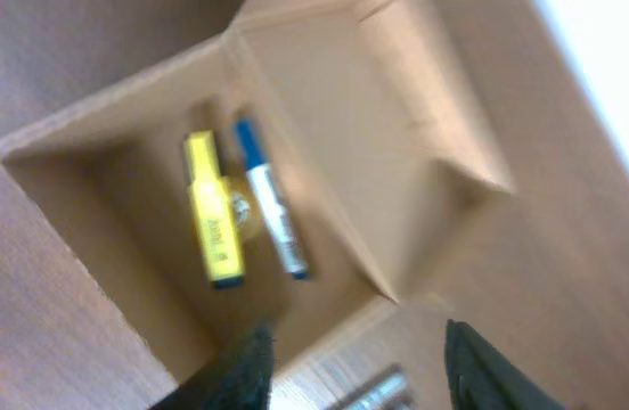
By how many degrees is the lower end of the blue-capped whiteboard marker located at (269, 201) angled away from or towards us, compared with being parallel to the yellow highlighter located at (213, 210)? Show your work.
Ends: lower (299, 280); upper (239, 119)
Axis, upper to lower (right, down, forward): (0.33, 0.93, 0.13)
Other ends: lower (228, 287); upper (198, 132)
Other axis, upper to lower: (0.15, 0.98, 0.12)
Result: 1 degree towards us
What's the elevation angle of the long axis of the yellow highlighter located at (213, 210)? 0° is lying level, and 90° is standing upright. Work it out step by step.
Ends: lower (228, 287); upper (198, 132)
Axis, upper to lower (right, down, forward): (0.15, 0.98, 0.12)
Up: (0.16, 0.06, -0.98)
Result: 2 degrees
